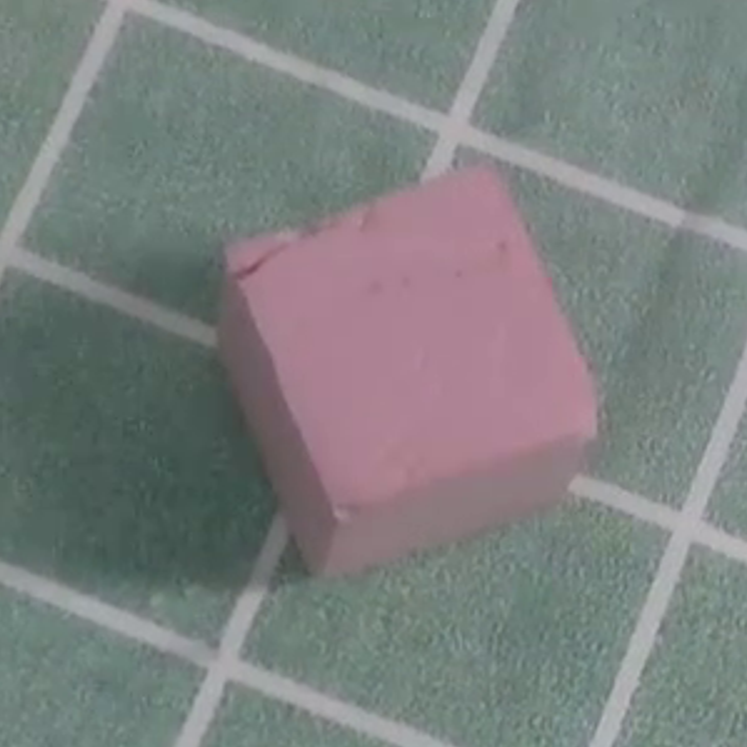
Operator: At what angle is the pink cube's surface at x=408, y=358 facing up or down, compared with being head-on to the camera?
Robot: Up by 19 degrees
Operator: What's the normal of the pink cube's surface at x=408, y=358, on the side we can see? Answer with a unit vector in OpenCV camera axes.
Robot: [0.08, -0.32, -0.94]
